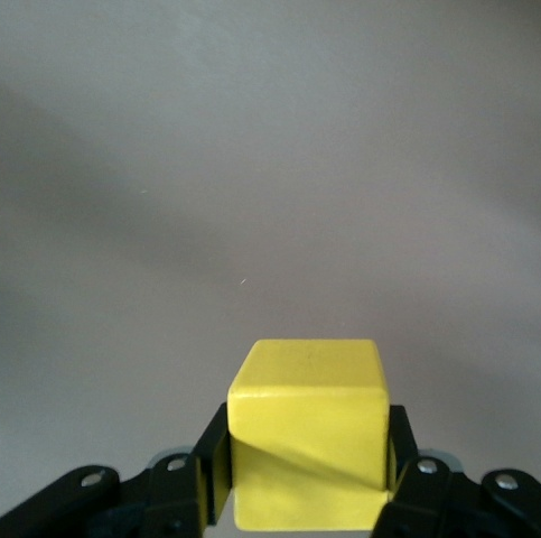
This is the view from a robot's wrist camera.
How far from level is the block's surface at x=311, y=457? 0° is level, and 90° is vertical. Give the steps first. Normal (right, down, forward): (-0.17, 0.13, -0.98)
Up: (-0.22, 0.22, -0.95)
Result: 6 deg
